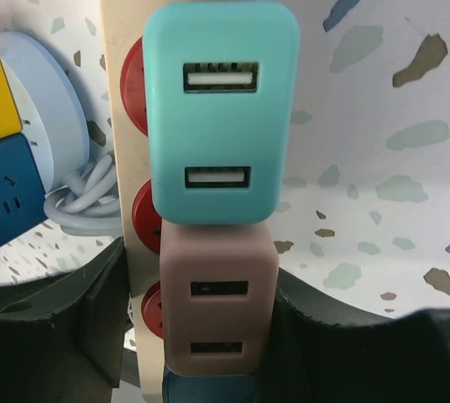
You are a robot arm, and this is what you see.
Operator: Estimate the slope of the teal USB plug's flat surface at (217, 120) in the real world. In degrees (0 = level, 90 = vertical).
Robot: 28 degrees
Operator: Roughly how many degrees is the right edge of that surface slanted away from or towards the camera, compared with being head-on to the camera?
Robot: Away from the camera by 1 degree
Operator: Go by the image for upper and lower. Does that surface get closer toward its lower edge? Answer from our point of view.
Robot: No
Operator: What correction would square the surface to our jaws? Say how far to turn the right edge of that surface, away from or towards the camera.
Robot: Turn it away from the camera by 3 degrees
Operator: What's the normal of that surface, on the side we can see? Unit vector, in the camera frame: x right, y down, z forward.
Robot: x=0.04, y=0.44, z=-0.90
